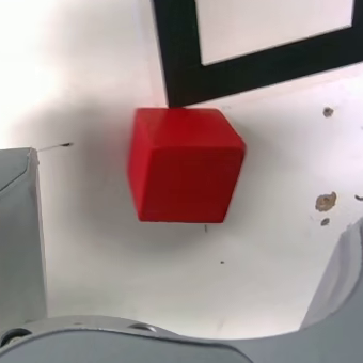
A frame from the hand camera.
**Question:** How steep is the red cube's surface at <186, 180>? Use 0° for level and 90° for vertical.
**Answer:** 2°

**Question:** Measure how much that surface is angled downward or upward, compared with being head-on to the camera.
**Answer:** 35° downward

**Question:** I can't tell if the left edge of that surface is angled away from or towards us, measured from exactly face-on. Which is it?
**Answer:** towards us

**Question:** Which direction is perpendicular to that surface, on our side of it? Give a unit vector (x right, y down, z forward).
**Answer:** (0.24, 0.56, -0.79)

